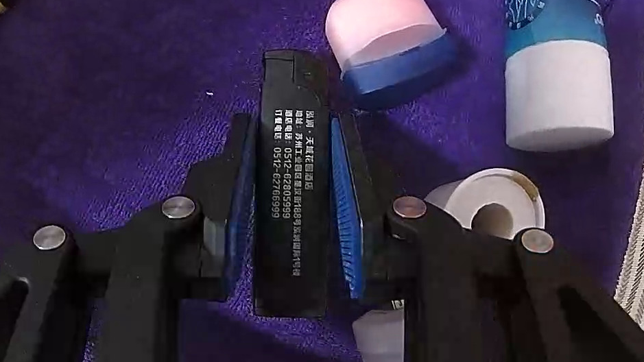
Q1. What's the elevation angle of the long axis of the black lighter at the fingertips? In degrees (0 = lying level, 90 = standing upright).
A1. 1°.

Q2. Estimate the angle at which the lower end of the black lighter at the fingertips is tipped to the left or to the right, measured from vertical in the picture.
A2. 0°.

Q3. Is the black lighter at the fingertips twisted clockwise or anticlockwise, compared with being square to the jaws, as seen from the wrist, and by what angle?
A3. 0°.

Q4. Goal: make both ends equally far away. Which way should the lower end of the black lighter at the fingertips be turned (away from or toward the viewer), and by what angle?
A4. Turn it away from the viewer by 2°.

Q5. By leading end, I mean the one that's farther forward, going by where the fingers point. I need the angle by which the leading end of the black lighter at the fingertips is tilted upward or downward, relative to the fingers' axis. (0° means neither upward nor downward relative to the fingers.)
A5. Up by 51°.

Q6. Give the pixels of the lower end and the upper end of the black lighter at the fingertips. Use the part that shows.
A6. x=293, y=319 and x=293, y=49

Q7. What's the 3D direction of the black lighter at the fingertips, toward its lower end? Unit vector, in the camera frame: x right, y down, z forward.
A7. x=0.01, y=1.00, z=-0.04

